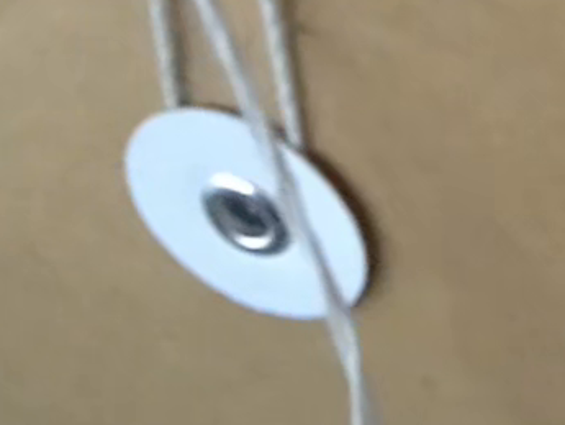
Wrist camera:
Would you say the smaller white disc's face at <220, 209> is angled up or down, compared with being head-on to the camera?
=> down
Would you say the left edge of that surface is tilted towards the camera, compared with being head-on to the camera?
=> no
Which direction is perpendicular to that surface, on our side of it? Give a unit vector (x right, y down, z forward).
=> (-0.43, 0.73, -0.54)
